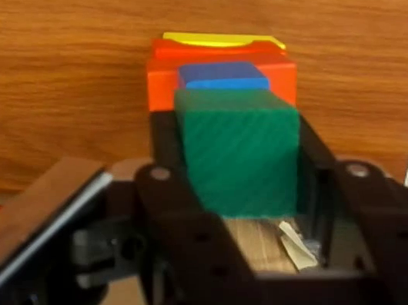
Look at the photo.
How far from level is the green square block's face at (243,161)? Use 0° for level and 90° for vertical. 13°
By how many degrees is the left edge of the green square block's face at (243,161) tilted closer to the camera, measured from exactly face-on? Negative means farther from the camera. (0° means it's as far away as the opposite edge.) 7
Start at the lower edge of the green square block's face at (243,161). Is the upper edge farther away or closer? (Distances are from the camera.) Closer
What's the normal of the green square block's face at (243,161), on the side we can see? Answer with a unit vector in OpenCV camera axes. (0.06, 0.18, -0.98)
